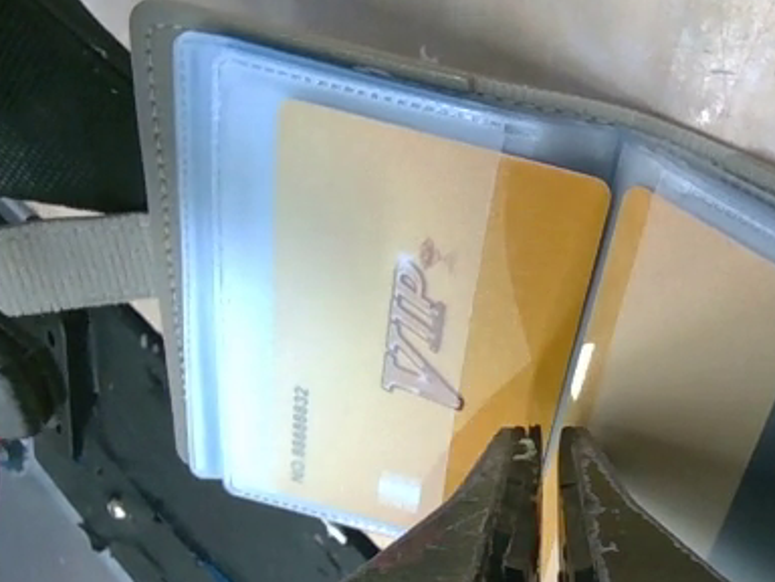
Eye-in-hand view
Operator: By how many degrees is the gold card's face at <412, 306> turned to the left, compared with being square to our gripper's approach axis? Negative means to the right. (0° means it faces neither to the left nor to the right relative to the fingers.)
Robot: 14
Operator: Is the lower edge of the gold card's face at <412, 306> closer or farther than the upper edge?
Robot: farther
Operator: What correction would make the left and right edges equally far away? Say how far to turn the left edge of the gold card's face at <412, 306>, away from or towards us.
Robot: turn it towards us by 25°
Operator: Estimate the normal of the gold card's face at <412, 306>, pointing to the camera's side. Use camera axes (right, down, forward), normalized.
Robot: x=-0.39, y=0.45, z=-0.80
